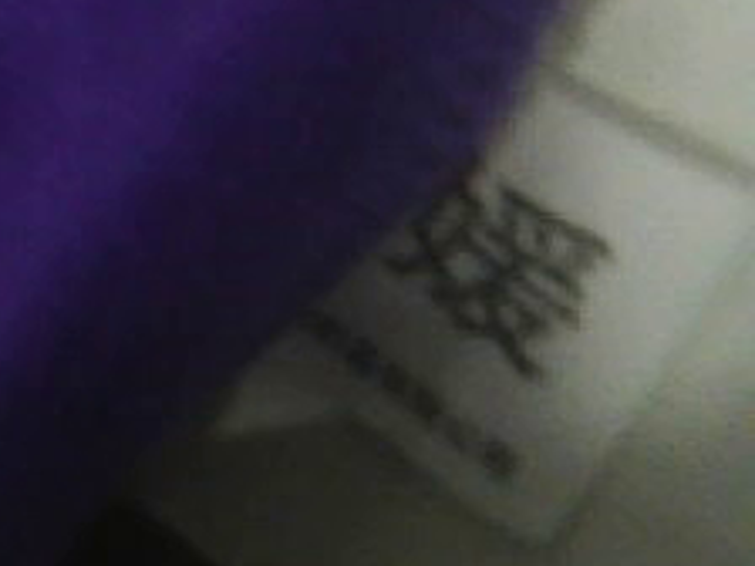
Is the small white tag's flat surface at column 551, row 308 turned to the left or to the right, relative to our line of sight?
to the left
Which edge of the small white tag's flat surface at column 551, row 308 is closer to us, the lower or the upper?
the upper edge
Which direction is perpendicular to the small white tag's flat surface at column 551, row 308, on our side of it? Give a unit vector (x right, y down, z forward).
(-0.40, 0.45, -0.80)
